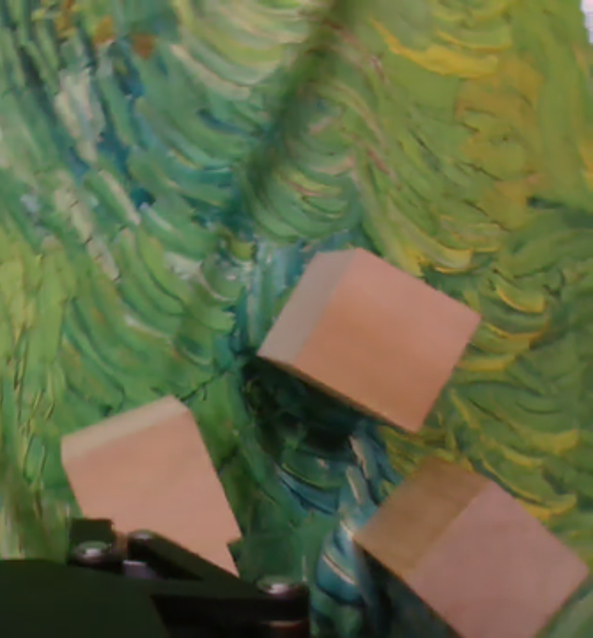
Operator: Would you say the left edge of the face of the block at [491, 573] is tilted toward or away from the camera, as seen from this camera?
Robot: Toward the camera.
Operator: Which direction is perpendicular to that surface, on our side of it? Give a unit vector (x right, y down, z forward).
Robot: [0.29, -0.01, -0.96]
